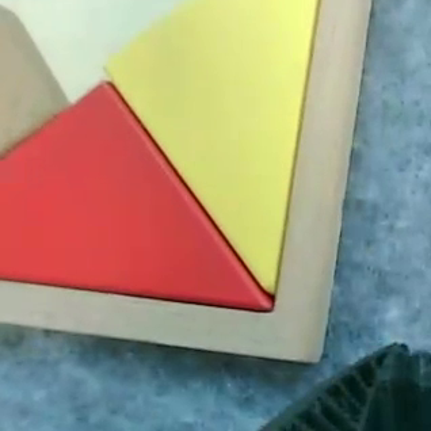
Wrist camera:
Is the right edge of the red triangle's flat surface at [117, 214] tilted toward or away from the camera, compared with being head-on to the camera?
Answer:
Toward the camera.
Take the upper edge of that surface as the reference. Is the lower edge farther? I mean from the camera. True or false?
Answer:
False.
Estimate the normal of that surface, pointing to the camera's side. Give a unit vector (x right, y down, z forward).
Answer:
x=-0.43, y=-0.18, z=-0.89
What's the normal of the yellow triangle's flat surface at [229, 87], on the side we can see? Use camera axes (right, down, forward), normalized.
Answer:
x=-0.41, y=-0.18, z=-0.90
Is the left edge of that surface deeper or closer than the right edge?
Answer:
Deeper.
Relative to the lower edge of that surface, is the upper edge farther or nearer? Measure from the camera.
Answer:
Farther.
